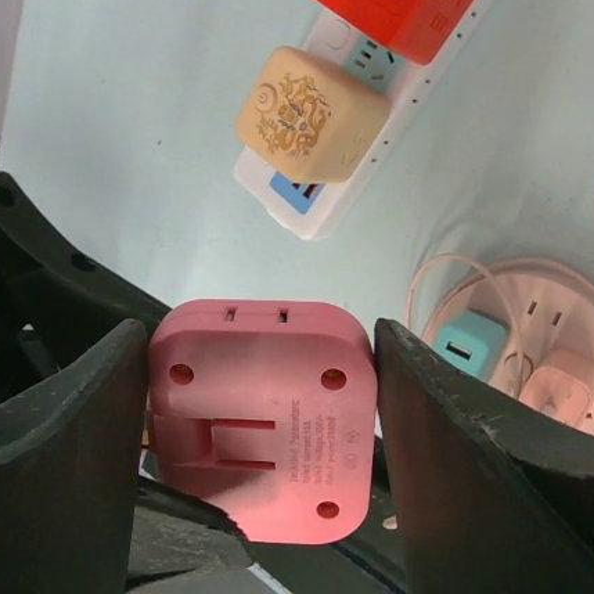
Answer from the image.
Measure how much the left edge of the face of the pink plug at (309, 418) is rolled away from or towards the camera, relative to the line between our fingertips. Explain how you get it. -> Normal (right, down, forward): [0.00, 0.40, -0.92]
Line between the fingertips: [1.00, 0.00, 0.05]
Result: 3 deg away
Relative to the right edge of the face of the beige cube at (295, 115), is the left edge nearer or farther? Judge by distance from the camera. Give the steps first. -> Normal (right, down, forward): [-0.49, 0.16, -0.86]
Result: Farther
